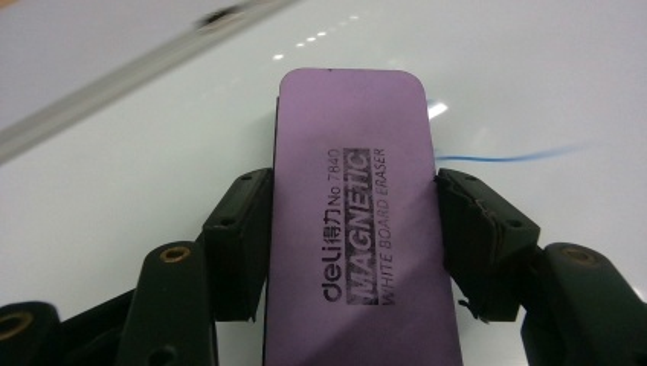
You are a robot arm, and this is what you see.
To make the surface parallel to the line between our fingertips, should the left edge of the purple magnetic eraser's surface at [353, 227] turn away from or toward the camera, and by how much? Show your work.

Normal (right, down, forward): (0.03, -0.40, -0.92)
Line between the fingertips: (1.00, 0.00, 0.00)
Result: turn it 2 deg away from the camera

